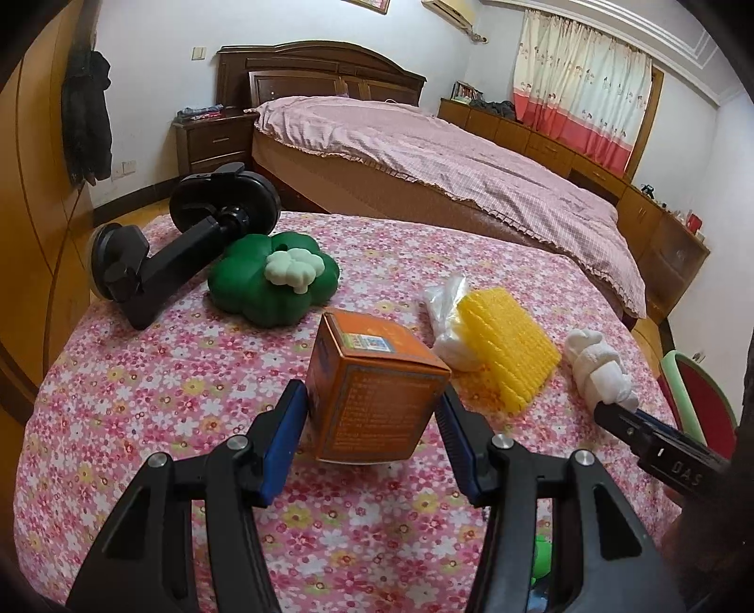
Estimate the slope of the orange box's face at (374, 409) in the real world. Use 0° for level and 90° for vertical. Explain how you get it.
Normal (right, down, forward): (0.27, 0.28, -0.92)
Up: (0.18, -0.72, -0.67)
Result: 62 degrees
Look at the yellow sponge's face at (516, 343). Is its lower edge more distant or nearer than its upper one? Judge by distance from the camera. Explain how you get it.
Normal (right, down, forward): (0.50, -0.52, -0.69)
Result: nearer
